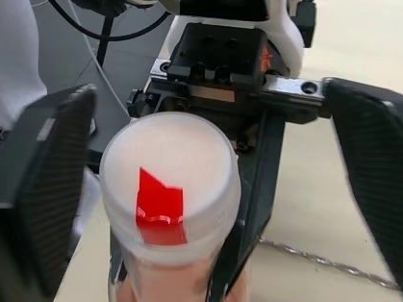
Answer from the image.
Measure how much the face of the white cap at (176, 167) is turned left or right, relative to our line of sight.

left by 3°

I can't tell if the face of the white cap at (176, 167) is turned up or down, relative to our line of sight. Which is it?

up

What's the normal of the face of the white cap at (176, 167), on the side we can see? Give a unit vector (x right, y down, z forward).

(0.01, -0.61, -0.79)

